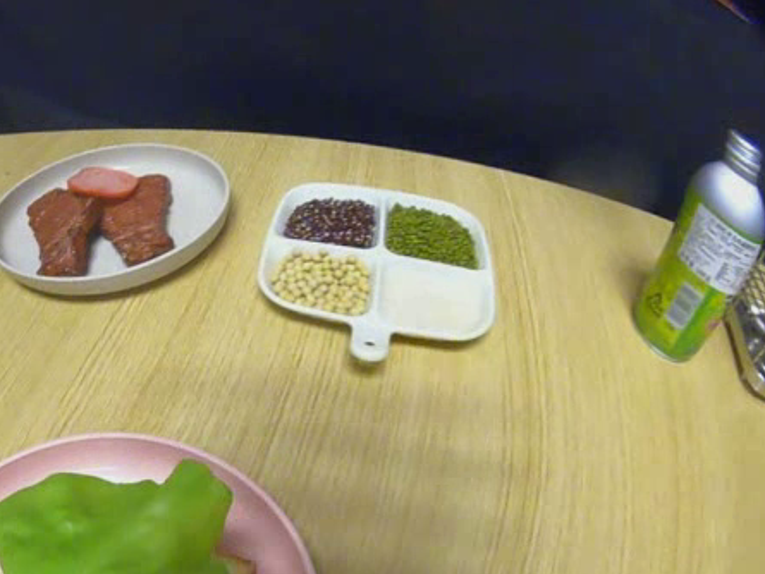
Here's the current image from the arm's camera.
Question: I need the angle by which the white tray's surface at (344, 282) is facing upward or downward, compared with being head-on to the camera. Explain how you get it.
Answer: Normal (right, down, forward): [0.08, -0.72, -0.69]
Result: 47 degrees upward

